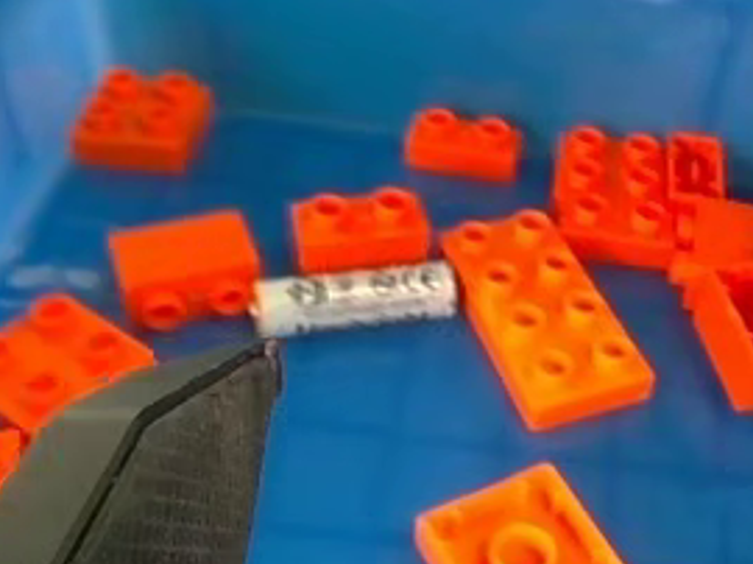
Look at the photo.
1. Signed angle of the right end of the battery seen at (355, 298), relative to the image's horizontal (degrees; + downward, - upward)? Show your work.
Ends: right (456, 286); left (252, 311)
Result: -7
